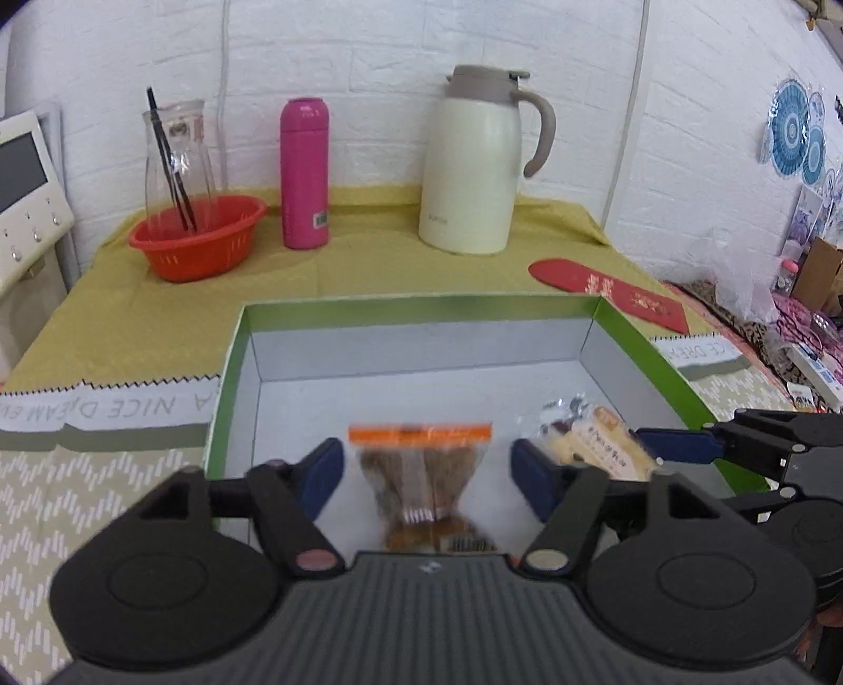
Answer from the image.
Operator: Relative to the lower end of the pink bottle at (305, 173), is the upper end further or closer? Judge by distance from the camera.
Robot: closer
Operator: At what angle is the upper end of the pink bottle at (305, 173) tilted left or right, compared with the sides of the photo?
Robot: left by 1 degree
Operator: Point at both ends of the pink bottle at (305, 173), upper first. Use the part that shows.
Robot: (305, 98) and (307, 249)
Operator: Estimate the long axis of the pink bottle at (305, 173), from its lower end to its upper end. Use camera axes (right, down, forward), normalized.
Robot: x=0.06, y=-0.83, z=-0.55
